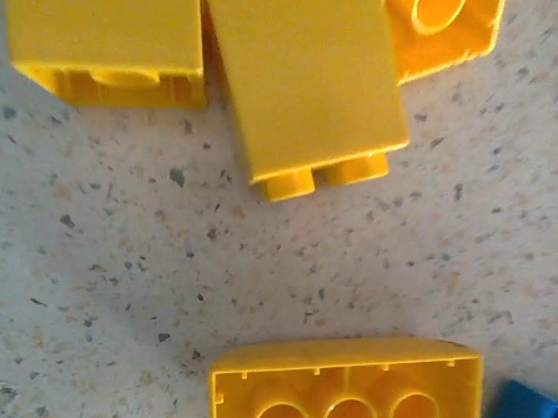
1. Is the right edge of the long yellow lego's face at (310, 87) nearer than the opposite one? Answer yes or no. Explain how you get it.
Normal (right, down, forward): [0.09, 0.00, -1.00]
Result: no
